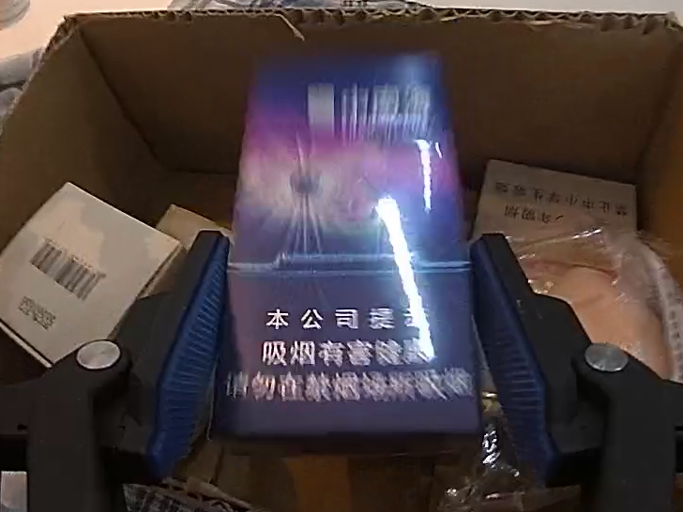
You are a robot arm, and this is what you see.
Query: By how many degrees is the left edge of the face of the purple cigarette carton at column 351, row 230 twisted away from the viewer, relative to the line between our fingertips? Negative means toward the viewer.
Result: 4
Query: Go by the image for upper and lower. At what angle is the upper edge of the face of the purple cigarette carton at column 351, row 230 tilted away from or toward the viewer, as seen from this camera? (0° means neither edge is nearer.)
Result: 24 degrees away
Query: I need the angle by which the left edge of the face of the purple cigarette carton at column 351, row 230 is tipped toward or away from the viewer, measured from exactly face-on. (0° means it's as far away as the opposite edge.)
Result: 4 degrees away
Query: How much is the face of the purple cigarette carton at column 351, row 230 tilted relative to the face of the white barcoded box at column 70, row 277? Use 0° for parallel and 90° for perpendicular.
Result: 7 degrees
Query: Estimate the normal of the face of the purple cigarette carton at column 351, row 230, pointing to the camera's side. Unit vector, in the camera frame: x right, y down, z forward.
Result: (-0.07, -0.37, -0.93)
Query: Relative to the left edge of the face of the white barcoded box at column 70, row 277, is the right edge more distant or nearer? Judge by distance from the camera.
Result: Nearer
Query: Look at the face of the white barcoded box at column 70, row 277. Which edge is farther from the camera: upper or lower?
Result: Upper
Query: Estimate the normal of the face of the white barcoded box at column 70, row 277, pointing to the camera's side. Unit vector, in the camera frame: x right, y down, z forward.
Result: (-0.12, -0.47, -0.87)
